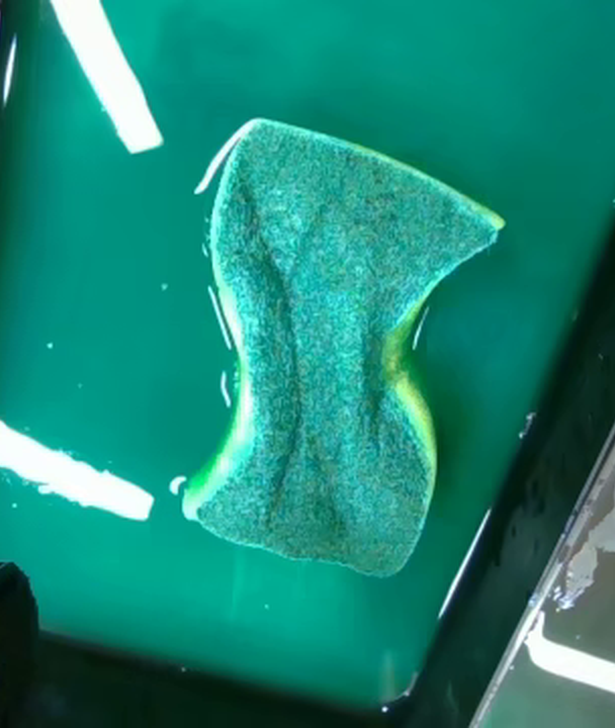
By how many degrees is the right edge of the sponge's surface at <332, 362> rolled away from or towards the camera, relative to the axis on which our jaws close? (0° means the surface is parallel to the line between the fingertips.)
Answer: Away from the camera by 1 deg.
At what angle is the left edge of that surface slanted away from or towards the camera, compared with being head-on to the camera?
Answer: Away from the camera by 2 deg.
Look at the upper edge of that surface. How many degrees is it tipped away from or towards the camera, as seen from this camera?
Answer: Towards the camera by 17 deg.
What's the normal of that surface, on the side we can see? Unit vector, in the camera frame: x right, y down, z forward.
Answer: [-0.08, 0.30, -0.95]
